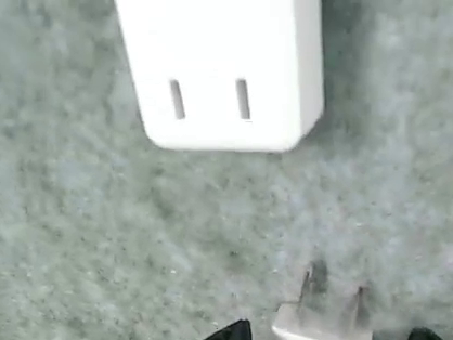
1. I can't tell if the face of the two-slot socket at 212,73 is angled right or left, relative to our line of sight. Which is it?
left
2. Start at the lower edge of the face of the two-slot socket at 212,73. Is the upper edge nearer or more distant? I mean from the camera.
nearer
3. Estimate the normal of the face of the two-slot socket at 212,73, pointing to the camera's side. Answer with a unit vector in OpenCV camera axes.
[-0.32, 0.33, -0.89]
